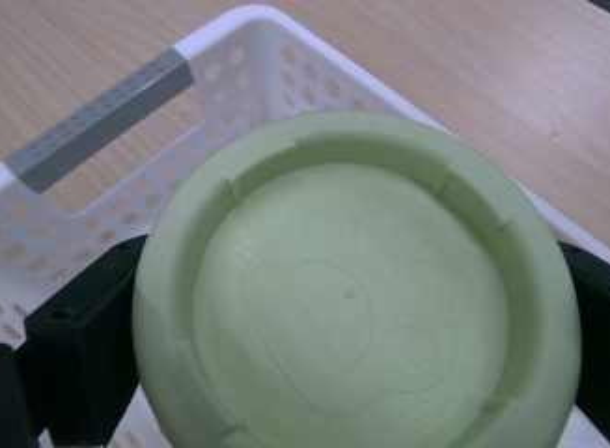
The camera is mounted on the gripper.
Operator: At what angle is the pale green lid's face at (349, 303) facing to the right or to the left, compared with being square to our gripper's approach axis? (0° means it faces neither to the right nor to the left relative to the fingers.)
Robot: 0°.
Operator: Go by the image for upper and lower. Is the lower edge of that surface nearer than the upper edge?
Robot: Yes.
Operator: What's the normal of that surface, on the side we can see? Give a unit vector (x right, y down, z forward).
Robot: x=0.02, y=-0.40, z=-0.92
